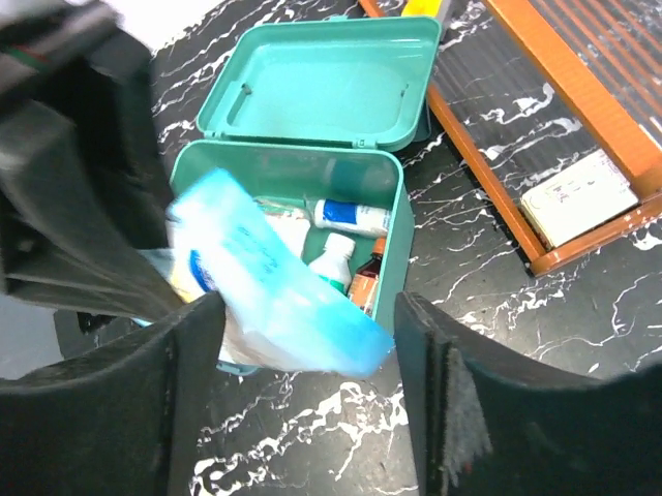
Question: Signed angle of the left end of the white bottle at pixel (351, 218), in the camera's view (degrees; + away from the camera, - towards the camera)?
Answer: 15

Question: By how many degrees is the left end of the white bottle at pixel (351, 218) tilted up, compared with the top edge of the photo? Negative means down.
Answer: 9

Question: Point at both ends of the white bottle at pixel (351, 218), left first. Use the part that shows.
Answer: (313, 212) and (389, 225)

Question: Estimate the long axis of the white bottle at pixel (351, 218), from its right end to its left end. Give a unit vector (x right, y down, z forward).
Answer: (-0.94, -0.18, 0.29)

